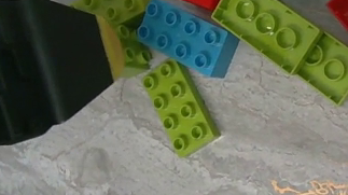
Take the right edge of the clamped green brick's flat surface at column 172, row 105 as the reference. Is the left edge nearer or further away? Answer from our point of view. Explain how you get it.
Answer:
Normal (right, down, forward): (-0.56, -0.02, -0.83)
Result: Further away
